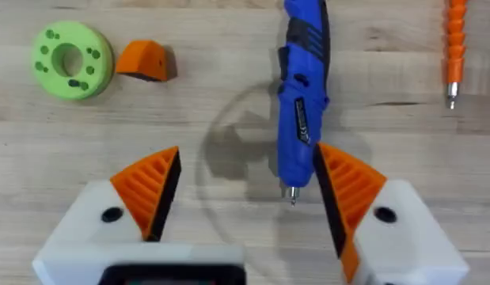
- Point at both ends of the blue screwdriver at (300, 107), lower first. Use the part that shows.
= (290, 205) and (311, 0)
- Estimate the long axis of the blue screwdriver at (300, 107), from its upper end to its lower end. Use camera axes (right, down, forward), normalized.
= x=-0.10, y=0.99, z=0.06
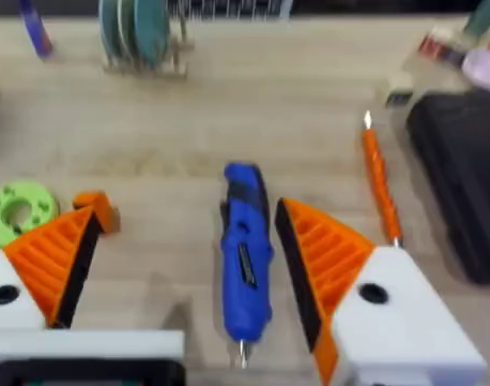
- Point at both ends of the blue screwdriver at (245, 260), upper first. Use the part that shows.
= (246, 162) and (244, 368)
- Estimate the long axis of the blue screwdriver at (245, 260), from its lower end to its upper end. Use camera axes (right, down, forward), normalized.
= x=0.01, y=-0.86, z=0.51
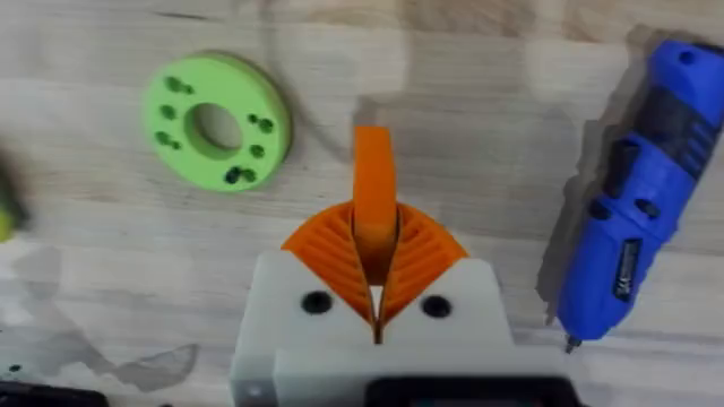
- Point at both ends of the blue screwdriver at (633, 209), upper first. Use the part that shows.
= (707, 44) and (569, 353)
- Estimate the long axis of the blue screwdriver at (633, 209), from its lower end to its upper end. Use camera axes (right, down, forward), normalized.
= x=0.09, y=-0.88, z=-0.47
